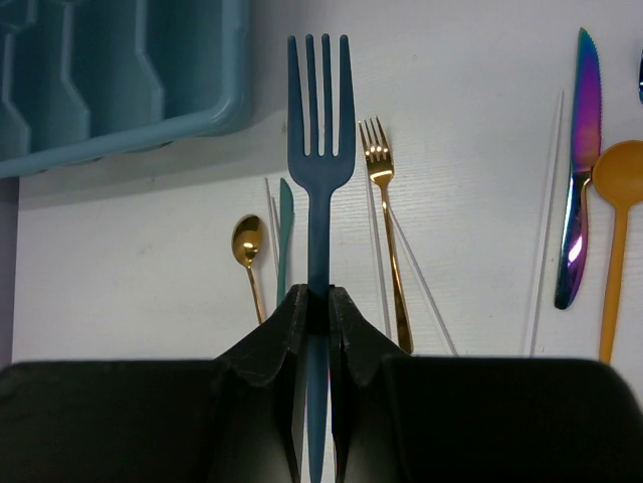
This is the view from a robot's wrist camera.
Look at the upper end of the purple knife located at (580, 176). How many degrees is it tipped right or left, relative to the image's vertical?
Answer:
Right by 6 degrees.
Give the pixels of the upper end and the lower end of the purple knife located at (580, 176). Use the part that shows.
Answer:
(595, 26) and (567, 310)
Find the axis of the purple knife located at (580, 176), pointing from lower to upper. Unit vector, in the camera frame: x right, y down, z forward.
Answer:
[0.13, -0.99, 0.04]
